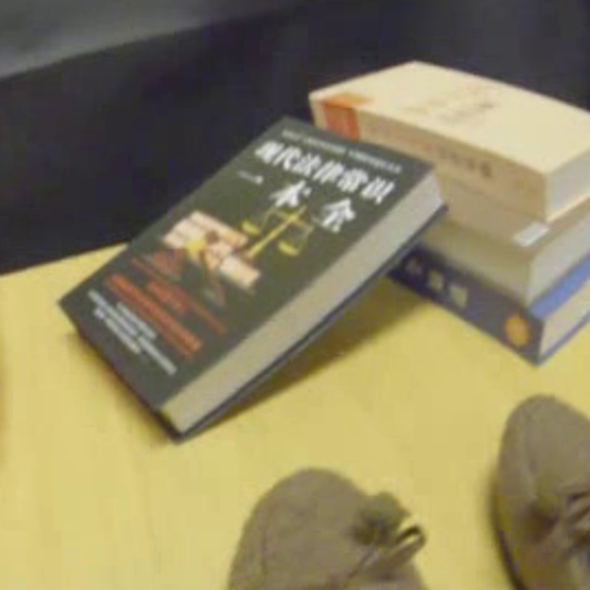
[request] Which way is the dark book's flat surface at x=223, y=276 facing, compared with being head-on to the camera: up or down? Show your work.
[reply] Normal (right, down, forward): x=-0.32, y=-0.65, z=-0.69
Result: Up.
